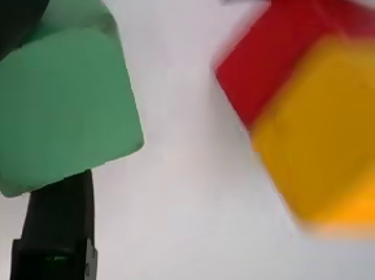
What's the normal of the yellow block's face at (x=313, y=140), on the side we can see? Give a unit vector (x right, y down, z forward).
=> (-0.85, -0.10, -0.51)
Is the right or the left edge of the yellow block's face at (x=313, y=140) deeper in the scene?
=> Left
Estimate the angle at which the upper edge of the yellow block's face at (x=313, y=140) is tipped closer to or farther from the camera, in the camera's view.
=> 9° farther
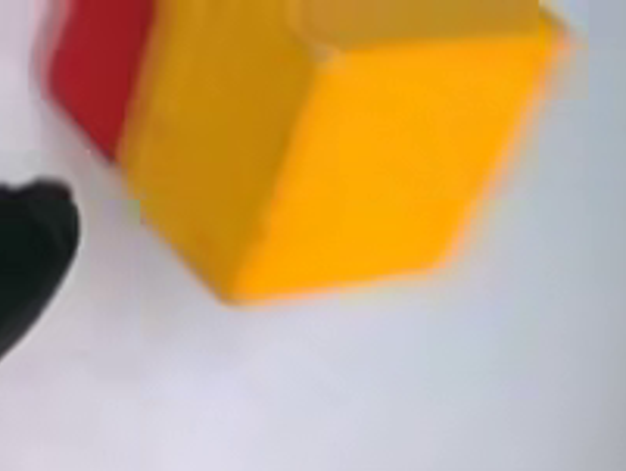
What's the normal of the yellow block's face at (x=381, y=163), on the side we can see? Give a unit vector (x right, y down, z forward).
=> (0.50, 0.58, -0.65)
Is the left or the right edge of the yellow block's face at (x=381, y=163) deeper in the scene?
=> Right
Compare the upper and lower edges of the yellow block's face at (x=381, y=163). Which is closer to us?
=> Upper
